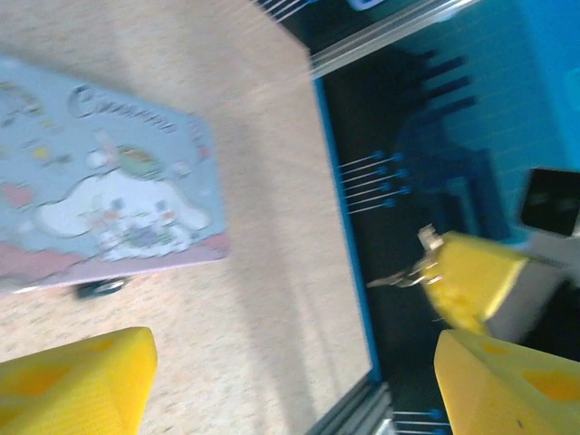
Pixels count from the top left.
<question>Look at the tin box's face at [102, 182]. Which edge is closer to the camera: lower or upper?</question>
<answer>lower</answer>
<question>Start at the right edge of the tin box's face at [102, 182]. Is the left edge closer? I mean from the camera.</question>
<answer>yep</answer>
